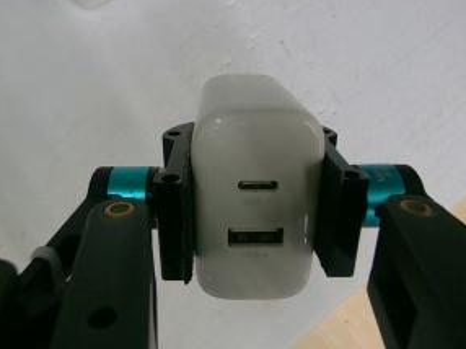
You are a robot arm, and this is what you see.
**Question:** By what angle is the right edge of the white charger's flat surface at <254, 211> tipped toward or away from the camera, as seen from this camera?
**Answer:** 9° away.

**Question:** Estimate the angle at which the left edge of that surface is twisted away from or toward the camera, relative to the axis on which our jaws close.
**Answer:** 1° toward.

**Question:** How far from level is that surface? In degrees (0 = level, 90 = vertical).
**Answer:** 18°.

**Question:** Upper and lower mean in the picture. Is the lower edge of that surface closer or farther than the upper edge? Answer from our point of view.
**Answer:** Farther.

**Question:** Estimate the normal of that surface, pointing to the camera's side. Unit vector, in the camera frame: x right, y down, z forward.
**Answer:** x=0.08, y=0.32, z=-0.94

